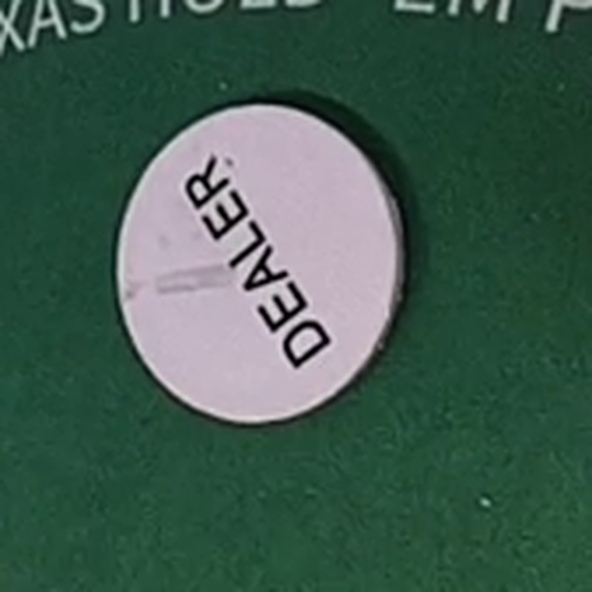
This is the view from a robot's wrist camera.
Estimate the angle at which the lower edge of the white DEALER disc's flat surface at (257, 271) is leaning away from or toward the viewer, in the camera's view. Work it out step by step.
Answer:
Normal (right, down, forward): [-0.45, -0.04, -0.89]
Result: 4° toward the viewer
